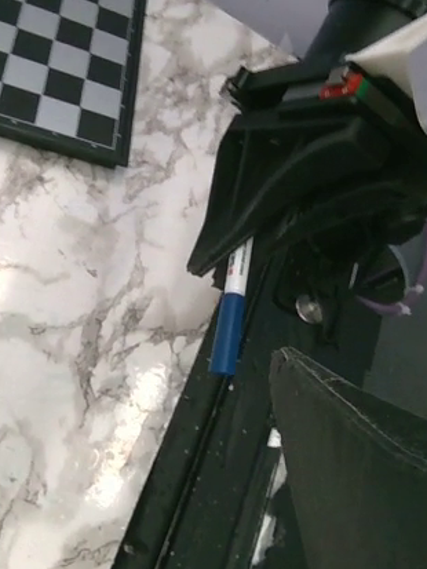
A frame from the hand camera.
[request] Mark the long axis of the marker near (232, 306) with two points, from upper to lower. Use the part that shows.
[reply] (243, 237) and (222, 375)
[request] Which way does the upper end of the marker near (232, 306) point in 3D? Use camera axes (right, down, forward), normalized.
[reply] [0.15, -0.87, 0.47]
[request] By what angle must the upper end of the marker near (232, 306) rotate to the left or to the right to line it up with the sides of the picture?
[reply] turn it to the left by 9 degrees
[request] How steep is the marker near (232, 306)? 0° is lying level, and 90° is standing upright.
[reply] 3 degrees
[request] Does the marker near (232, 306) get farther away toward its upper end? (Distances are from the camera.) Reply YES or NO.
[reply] YES
